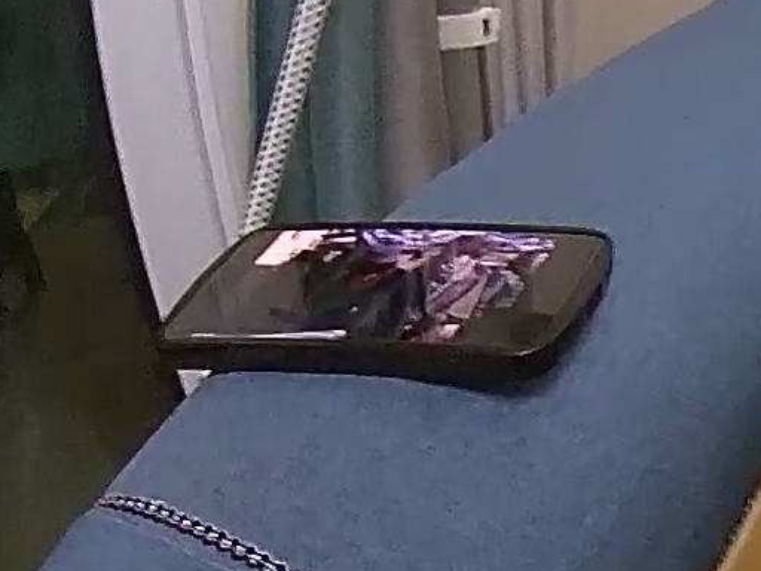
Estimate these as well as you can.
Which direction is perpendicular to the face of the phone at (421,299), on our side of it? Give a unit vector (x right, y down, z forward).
x=-0.19, y=-0.84, z=-0.50
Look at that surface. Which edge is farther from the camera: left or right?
Left
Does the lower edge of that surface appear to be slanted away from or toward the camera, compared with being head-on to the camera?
Toward
